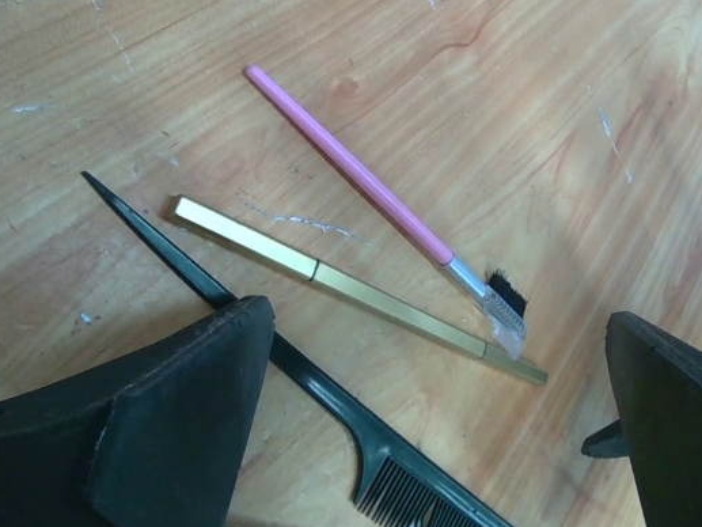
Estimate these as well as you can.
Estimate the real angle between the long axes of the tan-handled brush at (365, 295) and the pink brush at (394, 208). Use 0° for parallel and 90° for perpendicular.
12°
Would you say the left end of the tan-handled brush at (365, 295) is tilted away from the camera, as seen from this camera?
no
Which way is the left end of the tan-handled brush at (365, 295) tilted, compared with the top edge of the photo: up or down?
up
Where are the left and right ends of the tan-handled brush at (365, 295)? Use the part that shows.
(176, 204) and (546, 381)
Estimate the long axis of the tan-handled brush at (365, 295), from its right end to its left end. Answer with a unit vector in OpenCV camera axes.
[-0.76, -0.40, -0.52]
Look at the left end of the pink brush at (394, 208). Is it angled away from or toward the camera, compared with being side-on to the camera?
toward
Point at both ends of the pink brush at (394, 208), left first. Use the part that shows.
(249, 66) and (531, 343)
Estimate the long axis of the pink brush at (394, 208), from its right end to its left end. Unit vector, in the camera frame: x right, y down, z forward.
[-0.67, -0.58, -0.46]
